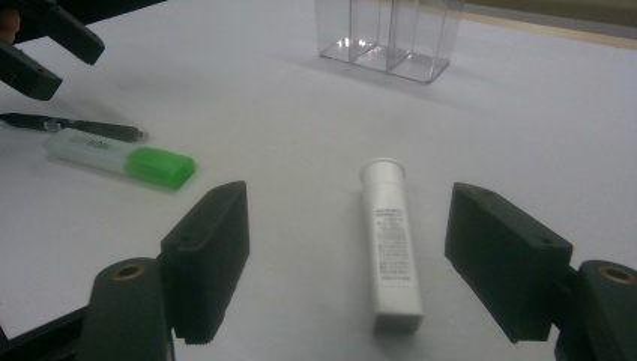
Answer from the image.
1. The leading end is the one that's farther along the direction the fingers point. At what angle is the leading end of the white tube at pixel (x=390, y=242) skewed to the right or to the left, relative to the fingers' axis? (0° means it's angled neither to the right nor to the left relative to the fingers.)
4 degrees to the right
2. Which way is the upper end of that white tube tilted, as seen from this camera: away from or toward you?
Away from me
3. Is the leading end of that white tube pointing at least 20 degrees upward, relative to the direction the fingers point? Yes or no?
Yes
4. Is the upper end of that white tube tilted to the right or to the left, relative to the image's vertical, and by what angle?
6 degrees to the left
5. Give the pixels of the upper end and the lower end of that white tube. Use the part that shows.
(x=381, y=159) and (x=399, y=333)
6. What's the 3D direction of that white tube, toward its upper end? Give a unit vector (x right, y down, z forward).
x=0.06, y=-0.72, z=0.69
